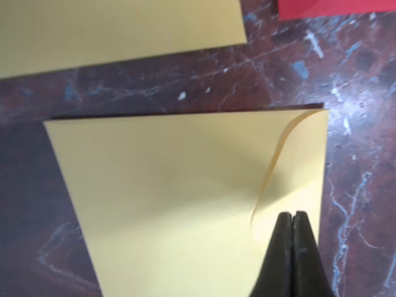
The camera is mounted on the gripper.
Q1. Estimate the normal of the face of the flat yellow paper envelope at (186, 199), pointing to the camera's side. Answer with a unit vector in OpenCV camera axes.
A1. [-0.18, 0.48, -0.86]

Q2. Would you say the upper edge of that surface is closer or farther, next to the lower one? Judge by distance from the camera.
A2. Closer

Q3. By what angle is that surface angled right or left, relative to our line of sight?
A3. Left by 14 degrees

